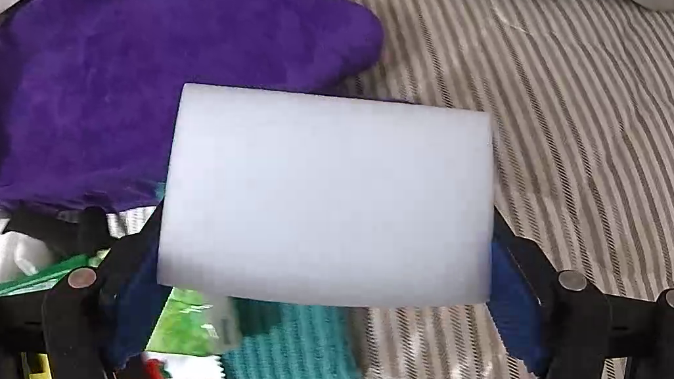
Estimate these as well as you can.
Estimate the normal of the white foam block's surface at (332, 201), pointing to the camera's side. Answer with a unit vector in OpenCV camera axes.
[0.04, -0.15, -0.99]
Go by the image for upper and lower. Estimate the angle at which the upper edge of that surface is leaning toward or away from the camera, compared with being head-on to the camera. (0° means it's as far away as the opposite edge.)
7° away
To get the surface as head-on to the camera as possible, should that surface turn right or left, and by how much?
turn it 1° left
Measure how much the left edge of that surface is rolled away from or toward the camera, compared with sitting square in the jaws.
1° toward
